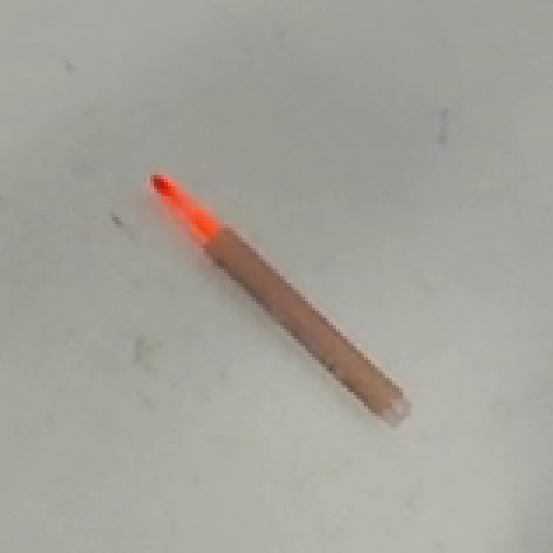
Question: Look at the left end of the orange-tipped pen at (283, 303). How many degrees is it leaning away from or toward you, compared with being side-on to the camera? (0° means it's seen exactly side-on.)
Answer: 14 deg away

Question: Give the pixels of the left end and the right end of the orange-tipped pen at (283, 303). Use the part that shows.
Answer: (153, 179) and (402, 416)

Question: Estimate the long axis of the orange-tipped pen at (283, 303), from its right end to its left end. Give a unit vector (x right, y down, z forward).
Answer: [-0.69, -0.68, 0.25]

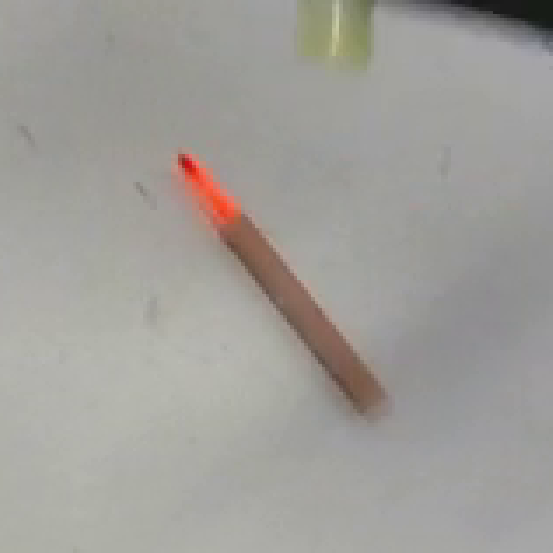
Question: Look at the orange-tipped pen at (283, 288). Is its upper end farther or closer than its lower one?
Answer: farther

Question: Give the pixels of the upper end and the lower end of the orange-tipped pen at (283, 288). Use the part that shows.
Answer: (179, 156) and (377, 409)

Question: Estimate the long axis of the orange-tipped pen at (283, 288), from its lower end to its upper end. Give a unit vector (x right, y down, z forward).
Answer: [-0.60, -0.77, 0.23]

